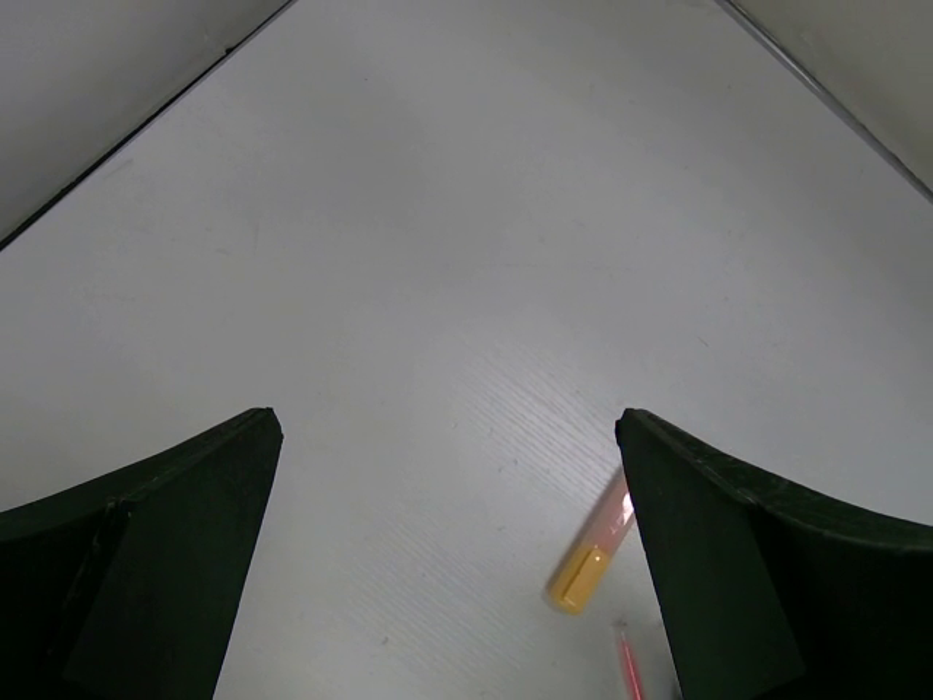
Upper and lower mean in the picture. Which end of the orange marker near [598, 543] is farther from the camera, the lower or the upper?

Upper

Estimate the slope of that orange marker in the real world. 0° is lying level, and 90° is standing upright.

4 degrees

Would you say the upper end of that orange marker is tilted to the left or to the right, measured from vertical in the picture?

Right

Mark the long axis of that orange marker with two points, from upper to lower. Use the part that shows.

[631, 479] and [563, 609]

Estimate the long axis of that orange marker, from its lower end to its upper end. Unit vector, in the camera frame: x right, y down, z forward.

[0.54, -0.76, 0.36]

